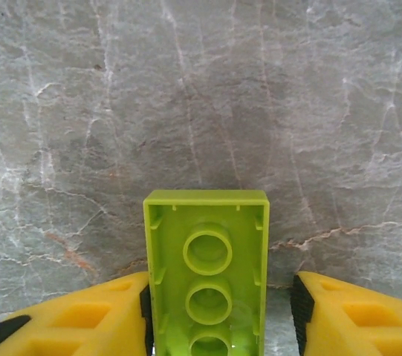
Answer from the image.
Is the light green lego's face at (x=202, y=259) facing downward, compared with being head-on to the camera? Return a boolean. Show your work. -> Normal (right, down, forward): (-0.07, 0.25, -0.97)
Result: true
